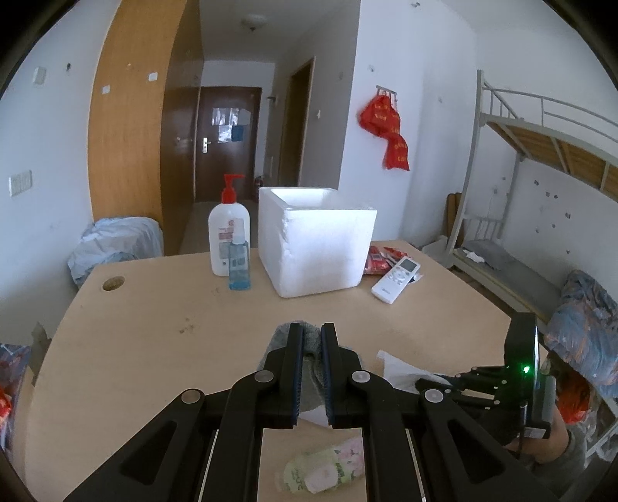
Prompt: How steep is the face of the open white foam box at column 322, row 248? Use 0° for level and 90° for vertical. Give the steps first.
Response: Normal (right, down, forward): (0.38, 0.43, -0.82)
Up: (0.10, -0.90, -0.42)
Result: 90°

